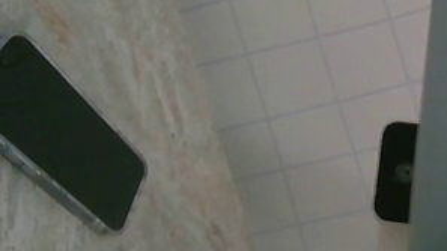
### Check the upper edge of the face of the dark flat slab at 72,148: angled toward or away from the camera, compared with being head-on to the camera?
away

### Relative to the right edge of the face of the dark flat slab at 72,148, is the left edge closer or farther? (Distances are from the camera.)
closer

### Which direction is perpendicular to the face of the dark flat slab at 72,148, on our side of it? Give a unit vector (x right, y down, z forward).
x=0.86, y=-0.21, z=-0.46

